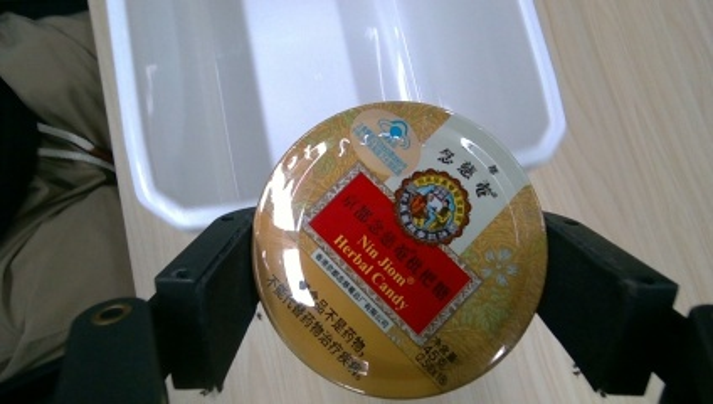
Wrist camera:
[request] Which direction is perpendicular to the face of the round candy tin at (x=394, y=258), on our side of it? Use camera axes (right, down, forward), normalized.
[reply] x=0.00, y=-0.05, z=-1.00
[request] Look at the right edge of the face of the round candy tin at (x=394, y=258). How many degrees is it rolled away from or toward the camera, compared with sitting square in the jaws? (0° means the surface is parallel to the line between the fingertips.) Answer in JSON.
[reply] {"direction": "none", "degrees": 0}
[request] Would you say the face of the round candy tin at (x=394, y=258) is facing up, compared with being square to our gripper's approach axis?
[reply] Yes
